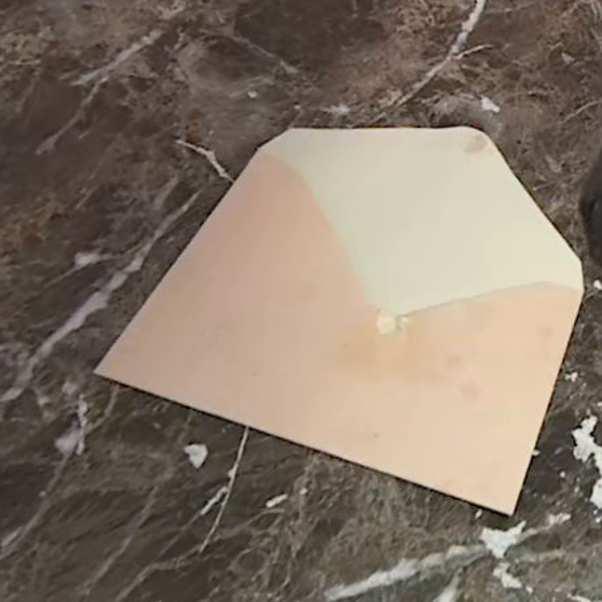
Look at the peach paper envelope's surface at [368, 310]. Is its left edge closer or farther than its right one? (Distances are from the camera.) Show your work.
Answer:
Normal (right, down, forward): x=0.10, y=-0.52, z=-0.85
Result: Closer
